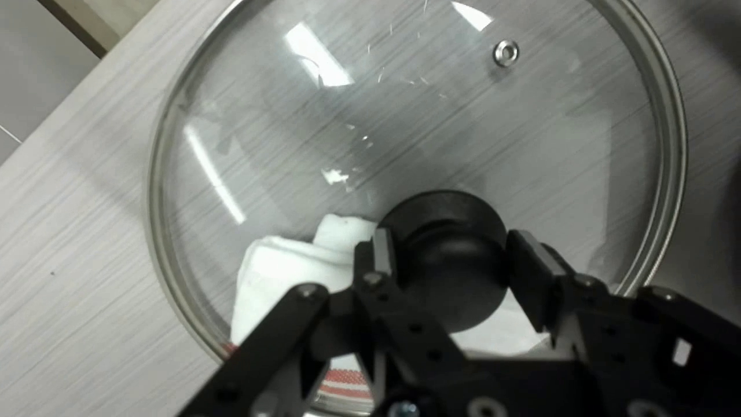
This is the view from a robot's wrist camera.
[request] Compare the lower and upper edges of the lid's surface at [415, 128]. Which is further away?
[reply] lower
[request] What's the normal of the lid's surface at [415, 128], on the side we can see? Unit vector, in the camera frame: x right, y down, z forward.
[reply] x=0.04, y=0.43, z=-0.90
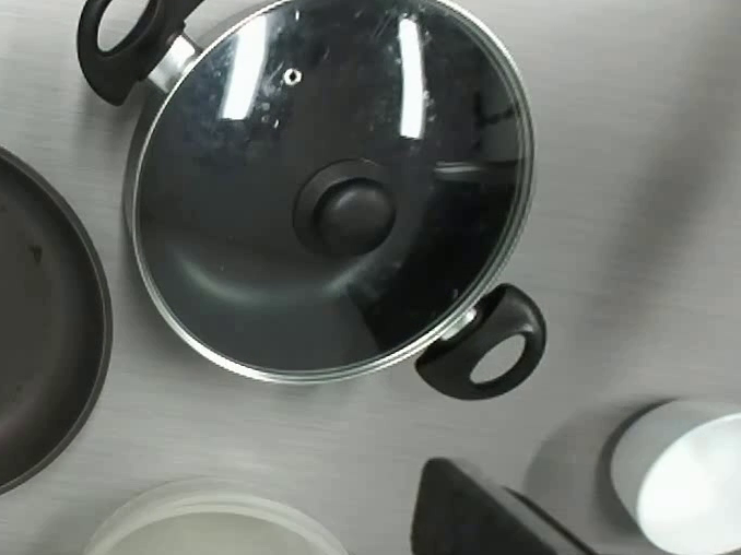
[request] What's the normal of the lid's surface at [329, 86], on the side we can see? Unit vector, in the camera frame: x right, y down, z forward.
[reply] x=0.26, y=0.36, z=-0.90
